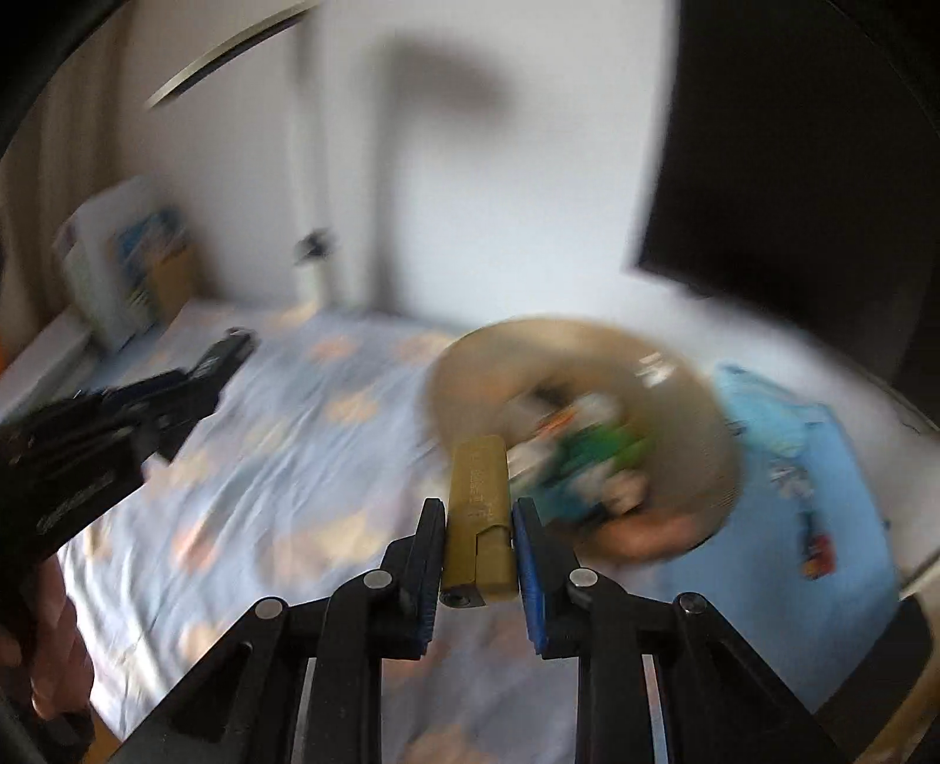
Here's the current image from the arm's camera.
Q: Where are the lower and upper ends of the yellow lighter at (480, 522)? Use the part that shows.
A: (478, 608) and (481, 435)
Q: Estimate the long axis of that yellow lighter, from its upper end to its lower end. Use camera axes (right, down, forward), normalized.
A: [-0.04, 0.46, -0.89]
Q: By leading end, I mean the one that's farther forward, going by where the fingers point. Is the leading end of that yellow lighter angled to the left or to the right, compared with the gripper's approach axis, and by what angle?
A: 2 deg right
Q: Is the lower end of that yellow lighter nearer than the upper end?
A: yep
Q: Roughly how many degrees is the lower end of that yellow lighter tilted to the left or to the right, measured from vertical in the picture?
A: 1 deg left
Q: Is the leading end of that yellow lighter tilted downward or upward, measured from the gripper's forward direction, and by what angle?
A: 18 deg up
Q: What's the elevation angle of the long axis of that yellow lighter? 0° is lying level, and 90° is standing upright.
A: 11 deg
